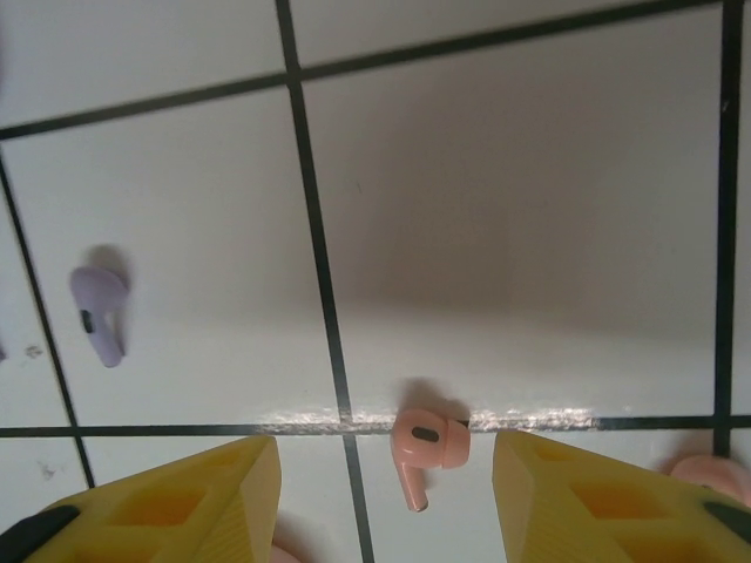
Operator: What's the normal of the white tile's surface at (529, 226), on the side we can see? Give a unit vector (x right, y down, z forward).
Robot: (-0.20, 0.22, -0.96)
